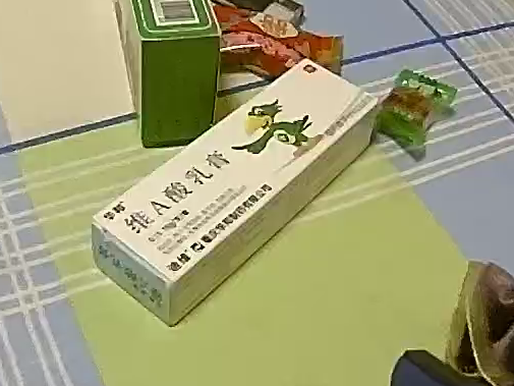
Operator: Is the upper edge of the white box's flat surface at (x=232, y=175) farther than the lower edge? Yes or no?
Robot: Yes.
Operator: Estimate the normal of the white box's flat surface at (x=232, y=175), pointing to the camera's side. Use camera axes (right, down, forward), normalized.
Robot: [0.12, -0.66, -0.74]
